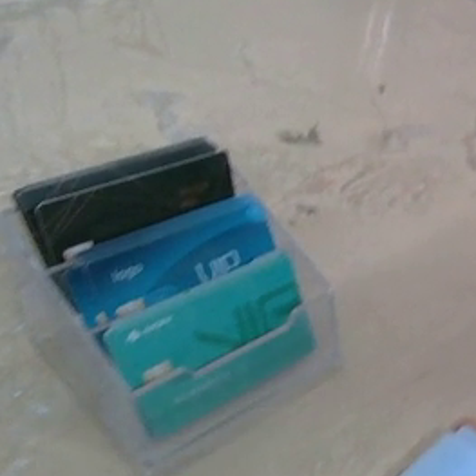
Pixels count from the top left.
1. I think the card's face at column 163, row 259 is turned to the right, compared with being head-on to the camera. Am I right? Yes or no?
yes
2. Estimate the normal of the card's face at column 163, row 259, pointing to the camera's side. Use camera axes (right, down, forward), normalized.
x=0.46, y=-0.01, z=-0.89
